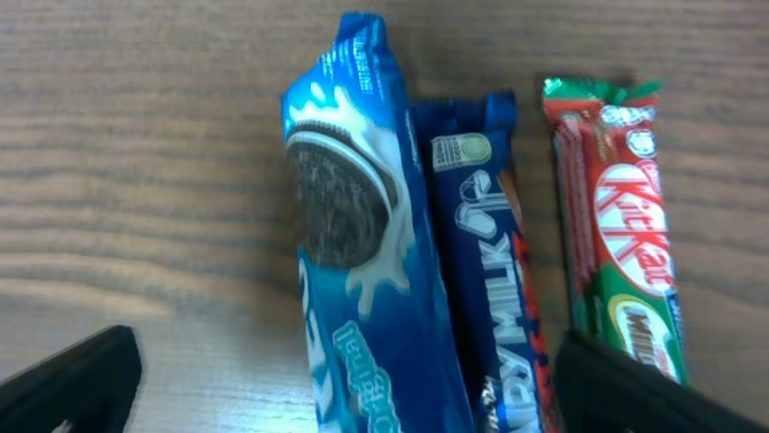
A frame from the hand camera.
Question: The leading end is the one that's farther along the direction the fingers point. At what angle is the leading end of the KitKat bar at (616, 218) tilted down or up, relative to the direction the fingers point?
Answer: 49° up

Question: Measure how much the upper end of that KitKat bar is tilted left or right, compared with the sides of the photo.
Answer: 7° left

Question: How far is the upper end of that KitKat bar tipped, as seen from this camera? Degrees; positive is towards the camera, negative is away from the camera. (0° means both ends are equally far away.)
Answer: -12

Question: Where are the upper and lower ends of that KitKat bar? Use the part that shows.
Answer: (596, 66) and (635, 380)

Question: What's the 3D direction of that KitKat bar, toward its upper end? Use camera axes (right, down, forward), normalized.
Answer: x=0.01, y=-0.98, z=0.22

